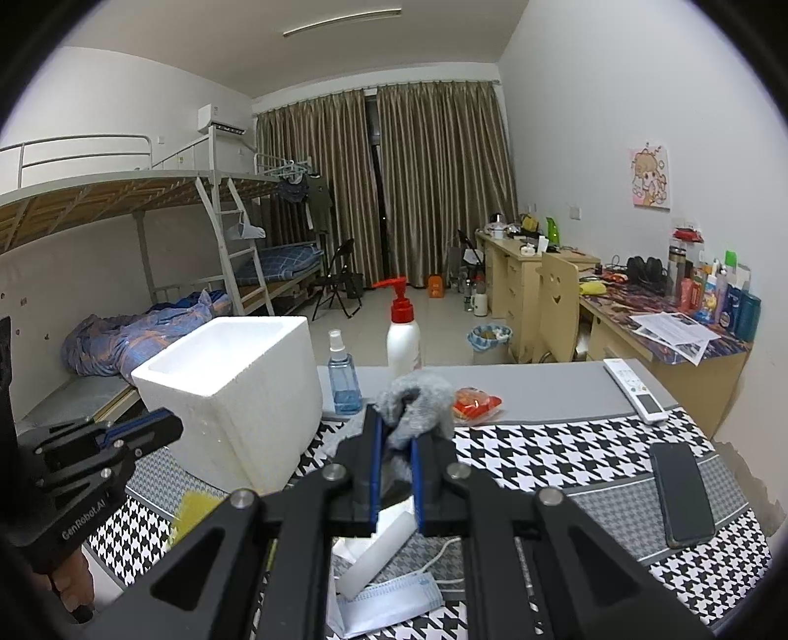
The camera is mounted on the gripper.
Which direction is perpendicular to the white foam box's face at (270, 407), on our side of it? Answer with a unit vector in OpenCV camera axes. [0.97, 0.03, -0.25]
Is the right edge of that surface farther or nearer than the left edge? Farther
